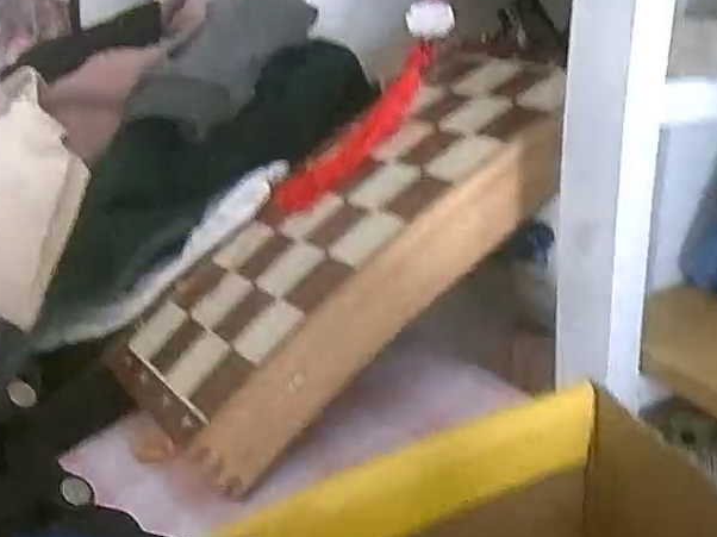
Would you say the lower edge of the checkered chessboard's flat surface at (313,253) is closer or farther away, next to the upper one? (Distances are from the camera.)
Closer.
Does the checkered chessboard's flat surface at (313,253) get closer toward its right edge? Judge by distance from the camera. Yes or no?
Yes.
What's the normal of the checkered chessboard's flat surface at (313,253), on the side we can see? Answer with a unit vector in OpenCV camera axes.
[-0.48, -0.71, -0.52]
